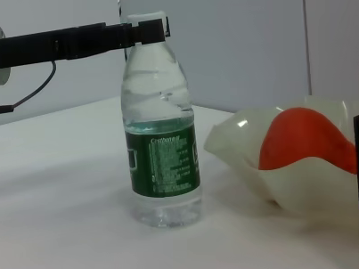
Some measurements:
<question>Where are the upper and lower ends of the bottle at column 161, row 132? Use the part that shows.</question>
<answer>column 151, row 43 and column 170, row 227</answer>
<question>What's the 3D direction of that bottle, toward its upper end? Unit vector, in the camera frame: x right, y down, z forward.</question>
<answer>[-0.09, -0.98, -0.20]</answer>
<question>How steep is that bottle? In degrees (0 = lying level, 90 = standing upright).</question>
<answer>85°</answer>
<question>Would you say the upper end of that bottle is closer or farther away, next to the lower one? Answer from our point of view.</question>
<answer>closer</answer>
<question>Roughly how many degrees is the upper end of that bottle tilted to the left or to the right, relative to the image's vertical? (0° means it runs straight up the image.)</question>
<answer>6° to the left</answer>
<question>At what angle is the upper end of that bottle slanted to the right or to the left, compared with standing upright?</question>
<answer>1° to the right</answer>
